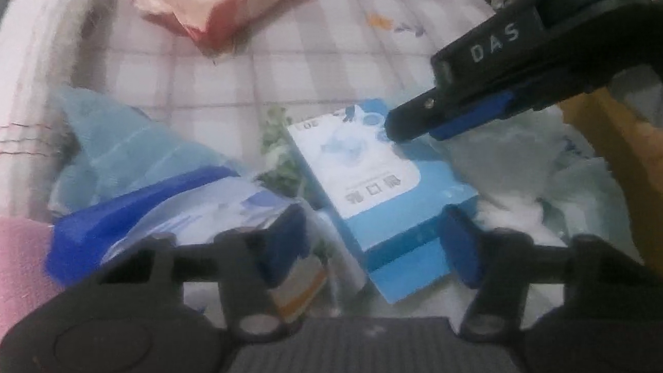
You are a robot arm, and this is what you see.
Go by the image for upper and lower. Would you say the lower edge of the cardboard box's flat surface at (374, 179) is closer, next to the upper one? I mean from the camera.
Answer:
Yes.
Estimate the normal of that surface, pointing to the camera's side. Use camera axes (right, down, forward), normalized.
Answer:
x=-0.09, y=-0.66, z=-0.75
